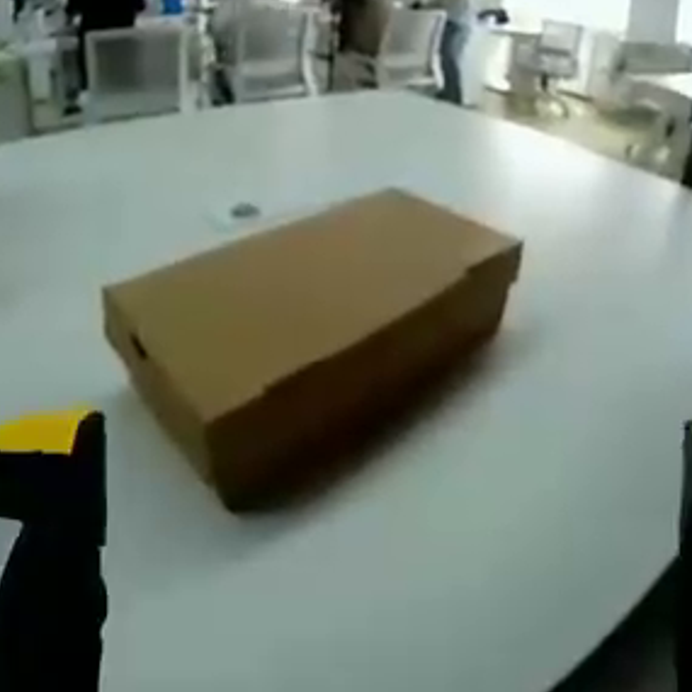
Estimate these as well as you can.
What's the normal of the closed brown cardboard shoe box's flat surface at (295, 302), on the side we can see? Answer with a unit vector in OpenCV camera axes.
x=0.02, y=-0.76, z=-0.65

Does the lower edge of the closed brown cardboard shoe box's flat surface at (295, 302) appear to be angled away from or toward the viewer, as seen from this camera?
toward

